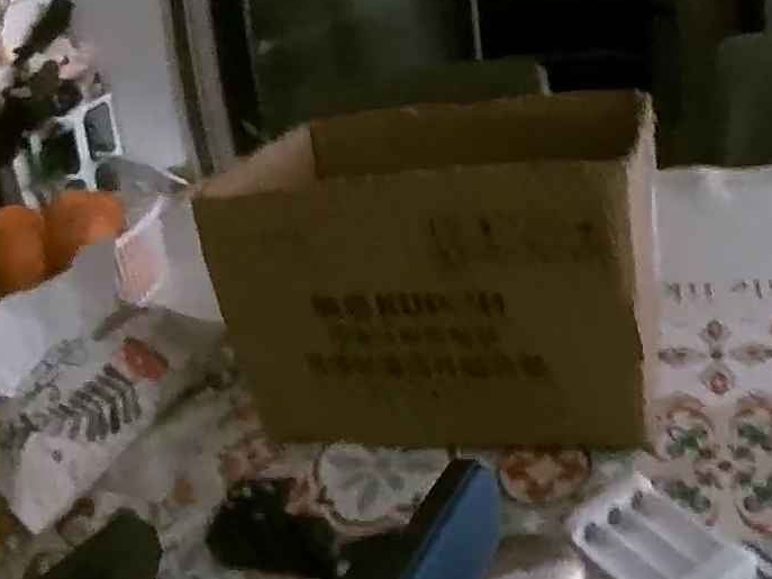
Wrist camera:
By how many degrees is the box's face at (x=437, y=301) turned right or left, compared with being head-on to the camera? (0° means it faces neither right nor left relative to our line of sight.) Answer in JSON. {"direction": "left", "degrees": 20}
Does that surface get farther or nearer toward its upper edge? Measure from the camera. Nearer
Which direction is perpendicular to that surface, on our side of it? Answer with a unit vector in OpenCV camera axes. (-0.36, 0.49, -0.79)
